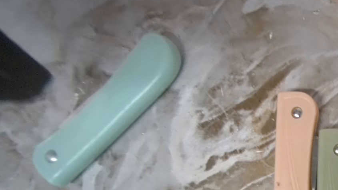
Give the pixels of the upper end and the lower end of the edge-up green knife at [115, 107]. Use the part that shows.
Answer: [174, 44] and [45, 181]
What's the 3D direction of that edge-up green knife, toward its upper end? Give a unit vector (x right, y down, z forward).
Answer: x=0.62, y=-0.72, z=-0.31
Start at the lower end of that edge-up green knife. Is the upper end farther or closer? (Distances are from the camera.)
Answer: Closer
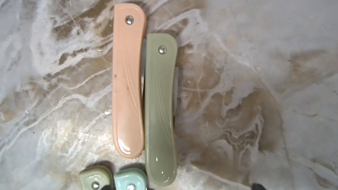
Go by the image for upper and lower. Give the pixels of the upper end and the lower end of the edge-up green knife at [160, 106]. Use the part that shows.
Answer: [161, 33] and [160, 186]
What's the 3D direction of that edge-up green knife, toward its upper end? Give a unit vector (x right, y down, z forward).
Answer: x=0.00, y=-1.00, z=-0.07
